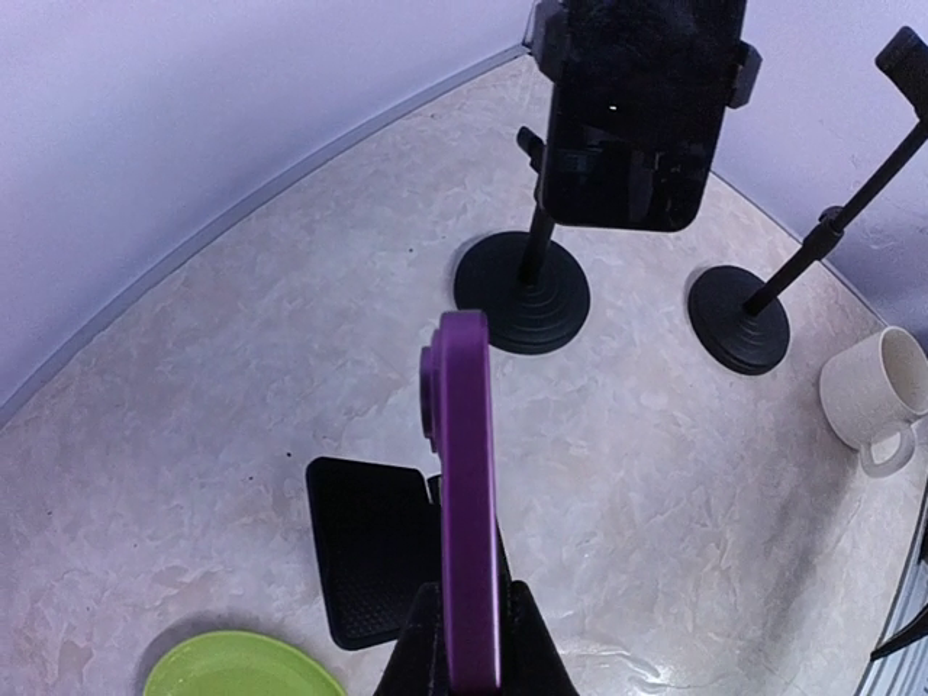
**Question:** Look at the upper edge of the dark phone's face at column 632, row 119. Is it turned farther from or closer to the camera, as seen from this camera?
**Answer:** Closer.

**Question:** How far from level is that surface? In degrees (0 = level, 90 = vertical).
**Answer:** 67°.

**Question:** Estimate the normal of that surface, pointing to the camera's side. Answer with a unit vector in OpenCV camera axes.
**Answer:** (0.06, 0.64, -0.76)

